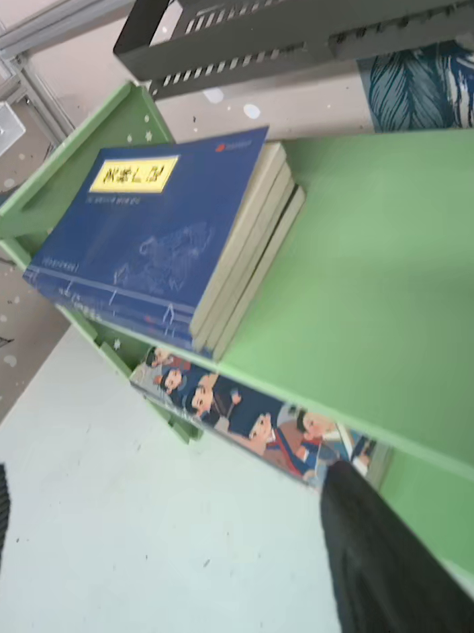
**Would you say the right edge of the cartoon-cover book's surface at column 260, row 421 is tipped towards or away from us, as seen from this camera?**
towards

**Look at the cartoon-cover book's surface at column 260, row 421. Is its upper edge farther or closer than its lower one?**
farther

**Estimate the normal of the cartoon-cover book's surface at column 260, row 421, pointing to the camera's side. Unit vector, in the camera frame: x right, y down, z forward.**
x=-0.39, y=-0.58, z=-0.72

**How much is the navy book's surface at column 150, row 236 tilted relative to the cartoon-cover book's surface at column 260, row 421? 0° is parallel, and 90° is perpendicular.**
10°

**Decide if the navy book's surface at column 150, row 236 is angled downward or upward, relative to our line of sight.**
up

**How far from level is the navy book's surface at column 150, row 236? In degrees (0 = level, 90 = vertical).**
10°

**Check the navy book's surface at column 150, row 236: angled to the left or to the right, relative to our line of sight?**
left

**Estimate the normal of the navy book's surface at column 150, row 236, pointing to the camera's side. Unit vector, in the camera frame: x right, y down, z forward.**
x=-0.47, y=-0.42, z=-0.77

